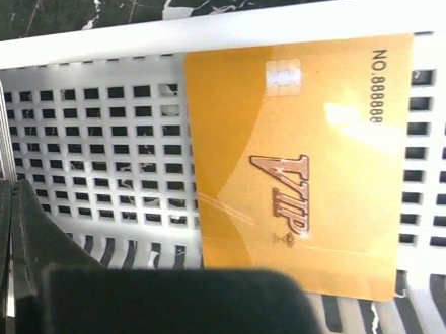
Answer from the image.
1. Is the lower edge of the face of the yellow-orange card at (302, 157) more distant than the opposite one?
yes
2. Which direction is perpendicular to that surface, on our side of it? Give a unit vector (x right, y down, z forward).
(-0.06, 0.45, -0.89)
